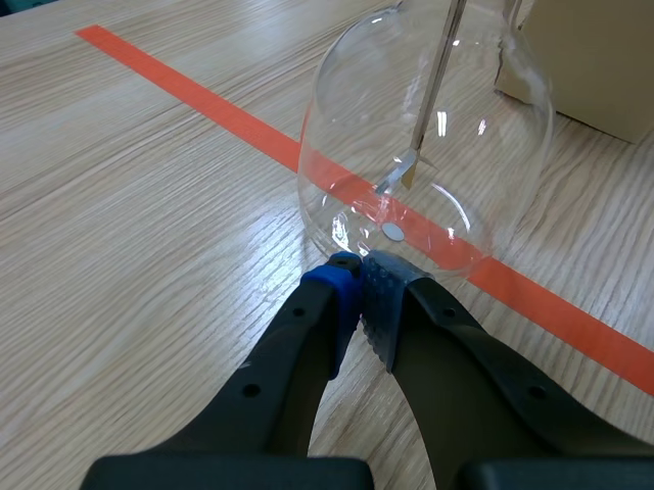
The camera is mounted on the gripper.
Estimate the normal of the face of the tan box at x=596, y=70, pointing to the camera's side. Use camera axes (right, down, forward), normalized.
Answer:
[-0.62, 0.59, -0.52]
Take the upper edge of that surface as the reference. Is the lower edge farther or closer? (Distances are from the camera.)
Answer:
farther
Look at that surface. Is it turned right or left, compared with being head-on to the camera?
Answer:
left
